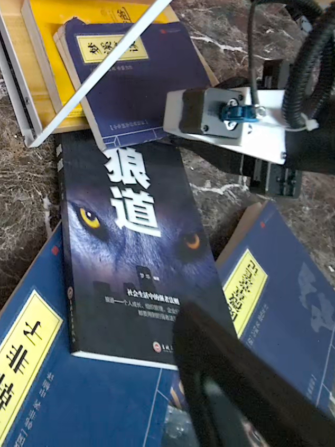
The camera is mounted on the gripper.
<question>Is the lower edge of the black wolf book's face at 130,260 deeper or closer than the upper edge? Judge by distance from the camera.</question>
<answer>closer</answer>
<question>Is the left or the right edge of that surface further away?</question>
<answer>the right edge</answer>
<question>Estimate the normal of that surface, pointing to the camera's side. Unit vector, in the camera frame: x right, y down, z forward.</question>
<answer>x=0.59, y=-0.48, z=-0.65</answer>
